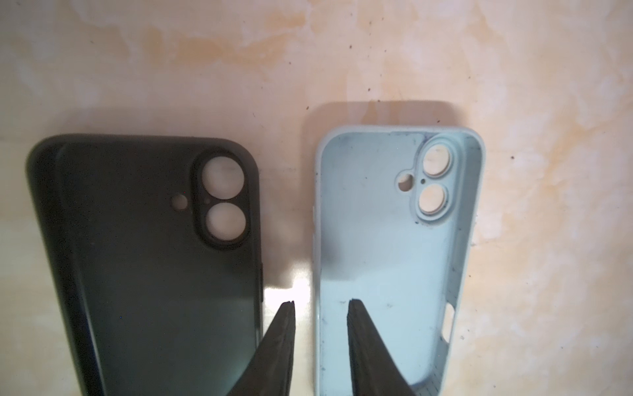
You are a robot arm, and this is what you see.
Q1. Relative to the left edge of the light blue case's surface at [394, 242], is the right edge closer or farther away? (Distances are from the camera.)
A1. Farther away

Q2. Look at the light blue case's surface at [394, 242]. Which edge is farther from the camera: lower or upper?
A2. The lower edge

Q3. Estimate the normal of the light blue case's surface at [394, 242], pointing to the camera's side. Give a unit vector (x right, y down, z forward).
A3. [0.15, 0.26, -0.95]

